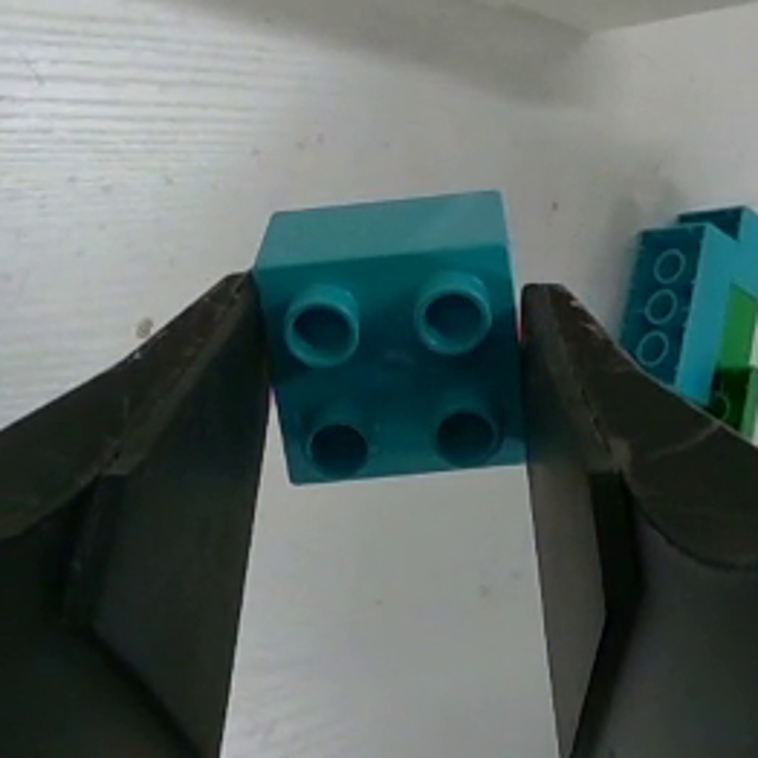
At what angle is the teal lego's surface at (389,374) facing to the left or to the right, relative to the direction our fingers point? right by 3 degrees
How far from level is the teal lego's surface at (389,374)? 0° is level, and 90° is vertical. 45 degrees
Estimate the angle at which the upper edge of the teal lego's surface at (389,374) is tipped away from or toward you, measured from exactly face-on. toward by 26 degrees
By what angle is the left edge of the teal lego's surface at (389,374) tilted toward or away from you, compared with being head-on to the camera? away by 1 degree
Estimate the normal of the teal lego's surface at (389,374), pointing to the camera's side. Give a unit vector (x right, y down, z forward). (-0.02, 0.43, -0.90)
